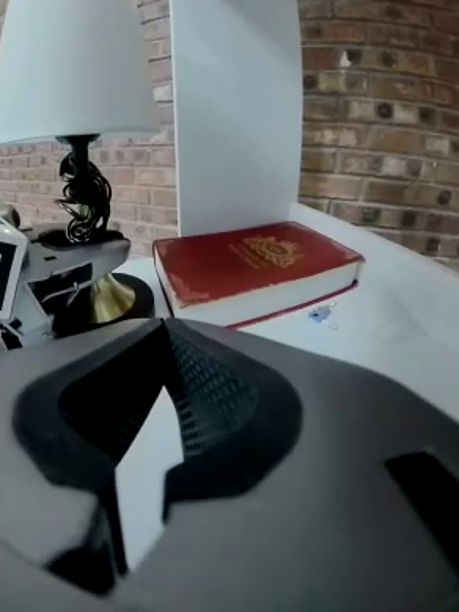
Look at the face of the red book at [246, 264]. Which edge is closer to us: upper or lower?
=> lower
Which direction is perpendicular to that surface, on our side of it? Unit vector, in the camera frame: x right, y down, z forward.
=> [0.06, -0.77, -0.63]
